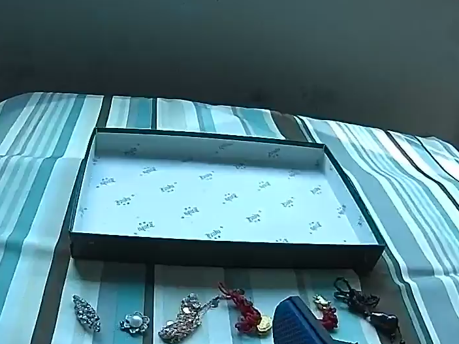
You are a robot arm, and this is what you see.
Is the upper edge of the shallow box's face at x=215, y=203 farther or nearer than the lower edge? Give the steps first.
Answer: Normal (right, down, forward): [0.18, -0.83, -0.53]
Result: farther
